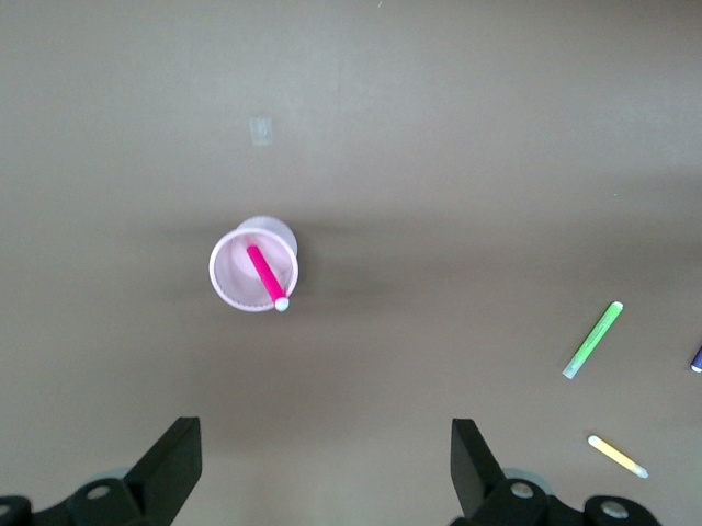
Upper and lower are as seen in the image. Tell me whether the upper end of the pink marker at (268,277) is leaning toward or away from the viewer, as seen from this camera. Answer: Away
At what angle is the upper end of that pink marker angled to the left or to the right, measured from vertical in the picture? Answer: 29° left
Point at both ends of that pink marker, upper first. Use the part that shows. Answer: (249,245) and (286,309)
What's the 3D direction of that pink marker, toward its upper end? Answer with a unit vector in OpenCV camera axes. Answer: [-0.49, -0.65, 0.58]
